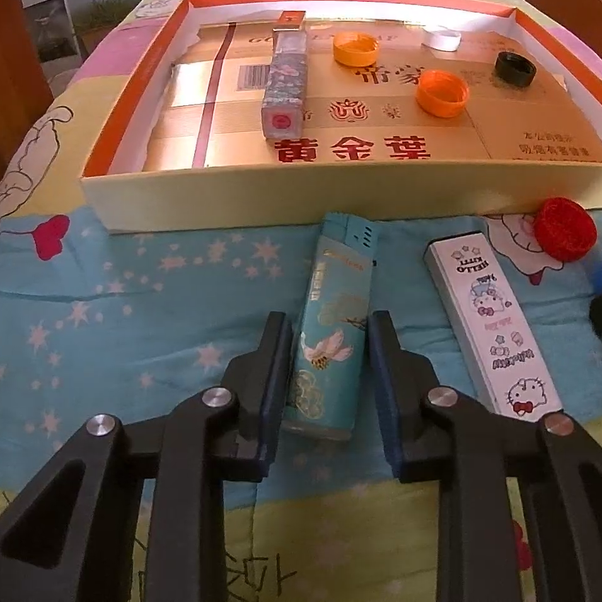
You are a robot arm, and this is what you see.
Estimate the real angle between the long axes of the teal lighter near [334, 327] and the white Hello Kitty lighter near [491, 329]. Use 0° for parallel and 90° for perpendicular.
20°
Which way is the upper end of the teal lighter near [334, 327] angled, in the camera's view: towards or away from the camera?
away
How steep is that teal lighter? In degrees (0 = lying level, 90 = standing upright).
3°
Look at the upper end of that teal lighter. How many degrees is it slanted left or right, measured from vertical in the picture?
right by 7°
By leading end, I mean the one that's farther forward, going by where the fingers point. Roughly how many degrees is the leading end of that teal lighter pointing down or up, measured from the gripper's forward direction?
up by 39°
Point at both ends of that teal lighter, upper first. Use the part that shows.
[347, 214] and [319, 439]
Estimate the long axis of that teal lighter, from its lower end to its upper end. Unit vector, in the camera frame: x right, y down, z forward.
[0.16, -0.90, 0.40]
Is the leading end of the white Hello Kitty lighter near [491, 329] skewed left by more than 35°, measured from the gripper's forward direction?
no
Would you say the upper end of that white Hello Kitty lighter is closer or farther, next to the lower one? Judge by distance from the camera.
farther
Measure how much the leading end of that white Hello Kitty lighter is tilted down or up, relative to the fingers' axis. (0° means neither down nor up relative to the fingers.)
up by 36°
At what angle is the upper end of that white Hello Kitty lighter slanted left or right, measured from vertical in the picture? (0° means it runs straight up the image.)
left by 23°
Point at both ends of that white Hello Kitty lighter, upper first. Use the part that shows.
[447, 233] and [530, 426]
